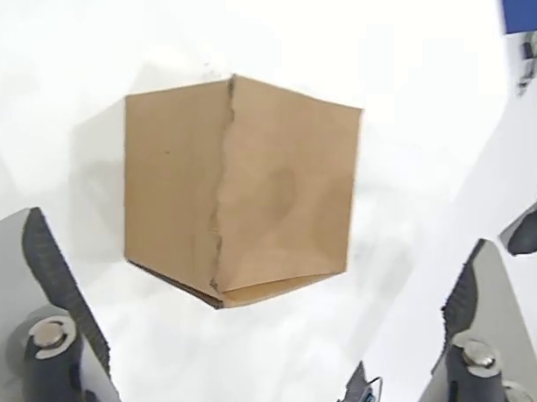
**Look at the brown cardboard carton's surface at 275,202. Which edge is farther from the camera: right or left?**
Right.

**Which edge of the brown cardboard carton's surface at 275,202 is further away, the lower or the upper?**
Lower.

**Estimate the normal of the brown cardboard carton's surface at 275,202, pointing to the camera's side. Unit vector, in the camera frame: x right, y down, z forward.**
(0.66, 0.14, -0.74)

